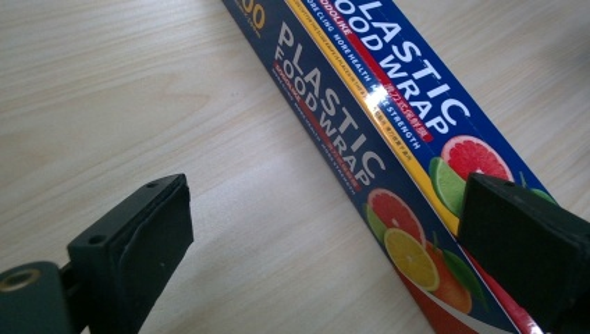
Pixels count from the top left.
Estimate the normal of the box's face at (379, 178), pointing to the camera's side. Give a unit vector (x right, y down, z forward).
x=-0.83, y=0.41, z=-0.39
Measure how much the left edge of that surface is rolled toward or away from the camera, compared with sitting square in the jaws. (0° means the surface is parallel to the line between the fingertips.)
56 degrees away
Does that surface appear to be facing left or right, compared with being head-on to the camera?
left
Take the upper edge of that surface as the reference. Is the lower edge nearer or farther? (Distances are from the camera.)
farther
